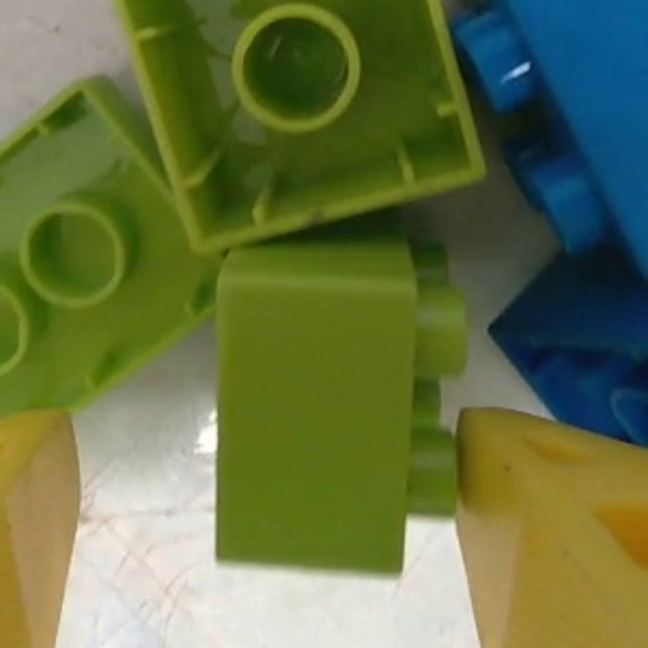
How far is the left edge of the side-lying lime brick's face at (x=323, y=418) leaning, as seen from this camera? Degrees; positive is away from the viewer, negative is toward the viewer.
3

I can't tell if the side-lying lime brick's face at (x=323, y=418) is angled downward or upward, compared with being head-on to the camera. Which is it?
downward

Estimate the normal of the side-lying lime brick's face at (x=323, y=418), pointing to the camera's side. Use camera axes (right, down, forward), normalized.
(-0.05, 0.36, -0.93)

